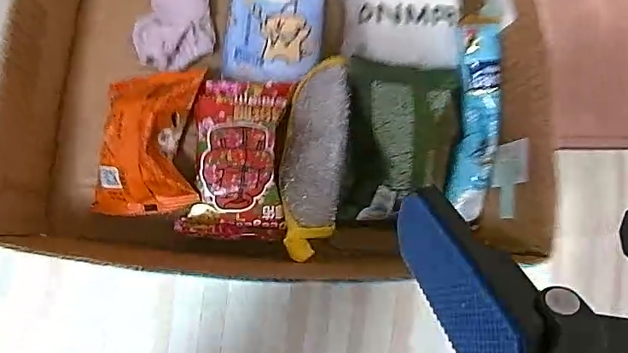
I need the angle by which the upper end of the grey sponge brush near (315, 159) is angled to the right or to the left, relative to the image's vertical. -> 6 deg right
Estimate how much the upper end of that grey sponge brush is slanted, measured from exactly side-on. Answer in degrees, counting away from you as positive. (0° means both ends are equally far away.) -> 8
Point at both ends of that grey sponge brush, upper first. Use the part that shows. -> (324, 55) and (302, 262)
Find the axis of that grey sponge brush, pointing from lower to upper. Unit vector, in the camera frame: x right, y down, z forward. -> [0.10, -0.99, 0.10]
